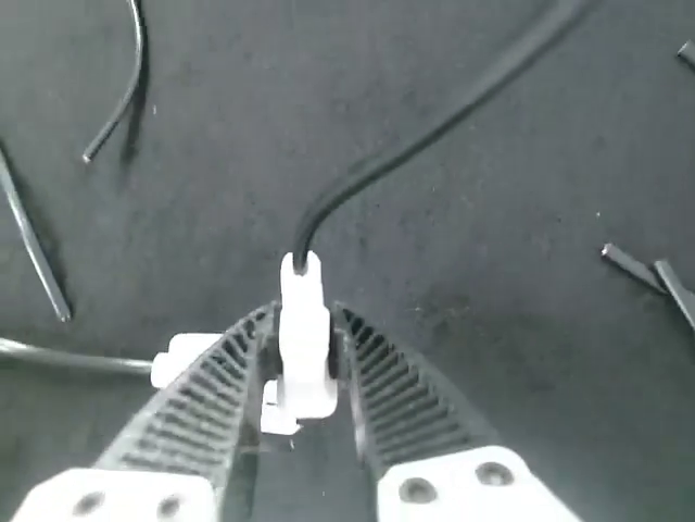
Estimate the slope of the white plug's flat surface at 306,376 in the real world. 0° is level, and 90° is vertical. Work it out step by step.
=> Normal (right, down, forward): x=0.09, y=0.31, z=-0.95
Up: x=-0.07, y=-0.14, z=-0.99
Result: 28°.
